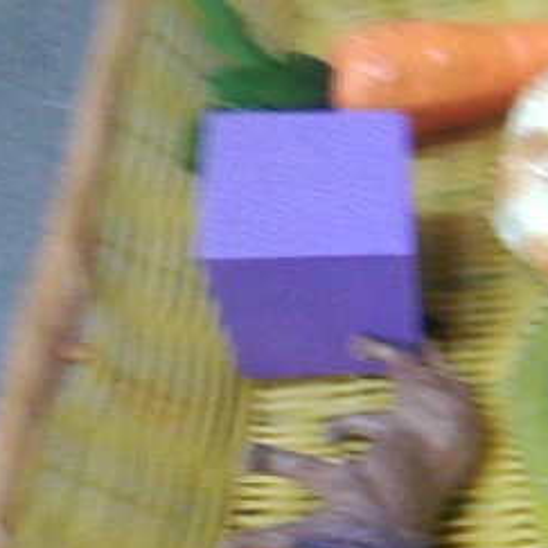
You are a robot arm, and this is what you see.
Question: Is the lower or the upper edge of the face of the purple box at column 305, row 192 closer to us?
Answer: the lower edge

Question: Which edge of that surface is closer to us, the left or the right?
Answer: the right edge

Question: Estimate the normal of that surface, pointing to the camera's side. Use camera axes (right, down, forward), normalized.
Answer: (-0.16, -0.65, -0.74)

